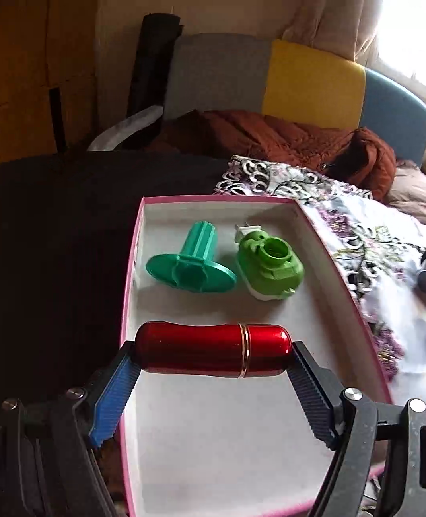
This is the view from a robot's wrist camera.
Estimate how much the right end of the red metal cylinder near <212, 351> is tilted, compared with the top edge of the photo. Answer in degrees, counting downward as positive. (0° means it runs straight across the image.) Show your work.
Ends: right <291, 350>; left <133, 346>
Result: 2
